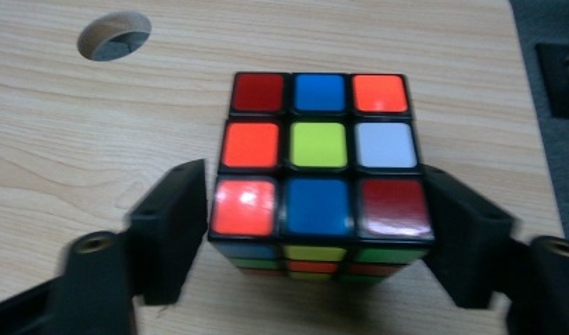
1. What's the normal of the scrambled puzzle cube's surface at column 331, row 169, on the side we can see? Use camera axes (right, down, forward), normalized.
[-0.01, -0.46, -0.89]
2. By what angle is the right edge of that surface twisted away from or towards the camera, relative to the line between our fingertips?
towards the camera by 3°
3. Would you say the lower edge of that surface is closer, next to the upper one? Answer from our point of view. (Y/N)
Y
